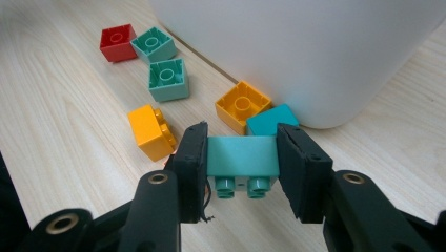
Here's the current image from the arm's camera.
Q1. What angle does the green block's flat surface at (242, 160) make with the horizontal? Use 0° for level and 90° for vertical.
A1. 7°

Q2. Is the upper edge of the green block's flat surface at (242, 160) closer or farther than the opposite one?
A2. farther

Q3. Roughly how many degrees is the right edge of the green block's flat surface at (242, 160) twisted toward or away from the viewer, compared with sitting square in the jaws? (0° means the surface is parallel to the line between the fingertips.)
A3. 1° toward the viewer

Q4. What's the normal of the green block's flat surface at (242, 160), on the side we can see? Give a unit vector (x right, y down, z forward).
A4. x=0.00, y=-0.43, z=-0.90

